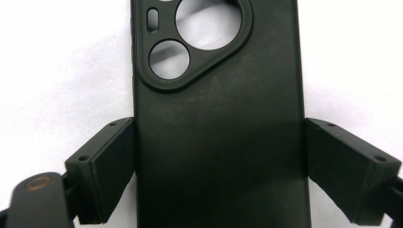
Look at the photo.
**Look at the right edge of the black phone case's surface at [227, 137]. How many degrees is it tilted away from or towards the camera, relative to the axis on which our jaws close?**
0 degrees

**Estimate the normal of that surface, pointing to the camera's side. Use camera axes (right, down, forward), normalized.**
(0.01, -0.03, -1.00)

